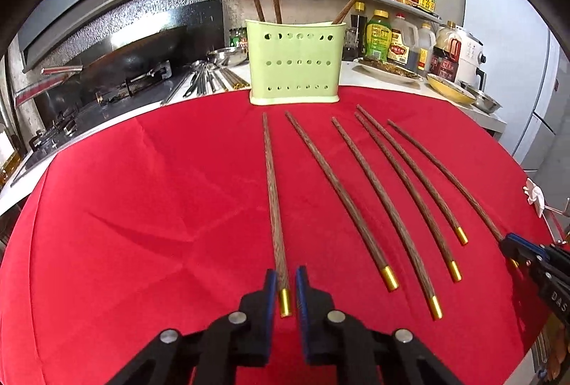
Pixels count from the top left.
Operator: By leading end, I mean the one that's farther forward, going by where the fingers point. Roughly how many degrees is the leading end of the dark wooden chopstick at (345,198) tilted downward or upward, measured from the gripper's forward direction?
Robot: Upward by 37°
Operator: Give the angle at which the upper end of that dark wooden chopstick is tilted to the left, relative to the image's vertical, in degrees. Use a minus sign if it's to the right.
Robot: 31
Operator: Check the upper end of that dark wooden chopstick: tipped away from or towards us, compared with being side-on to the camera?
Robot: Away from us
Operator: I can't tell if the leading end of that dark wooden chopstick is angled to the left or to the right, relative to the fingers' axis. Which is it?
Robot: To the left
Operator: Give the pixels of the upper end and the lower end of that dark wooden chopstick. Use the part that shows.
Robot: (286,111) and (394,289)
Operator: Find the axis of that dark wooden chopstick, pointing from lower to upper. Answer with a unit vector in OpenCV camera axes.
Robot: x=-0.27, y=-0.68, z=0.68
